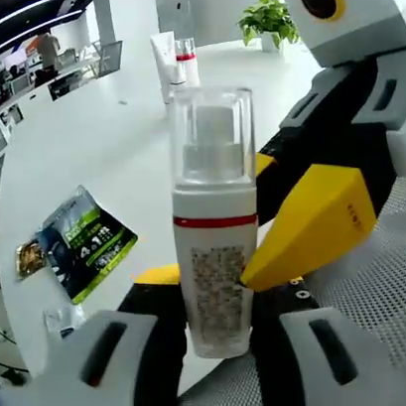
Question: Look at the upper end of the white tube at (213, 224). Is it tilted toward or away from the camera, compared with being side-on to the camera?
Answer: toward the camera

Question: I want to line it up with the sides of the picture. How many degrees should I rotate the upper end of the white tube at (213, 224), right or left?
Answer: turn it 1 degree left

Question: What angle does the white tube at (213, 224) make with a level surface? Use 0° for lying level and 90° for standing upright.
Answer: 54 degrees

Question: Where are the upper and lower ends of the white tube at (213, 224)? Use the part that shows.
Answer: (215, 88) and (212, 357)

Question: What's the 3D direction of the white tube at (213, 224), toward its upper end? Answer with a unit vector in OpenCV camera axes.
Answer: [0.01, -0.97, -0.24]

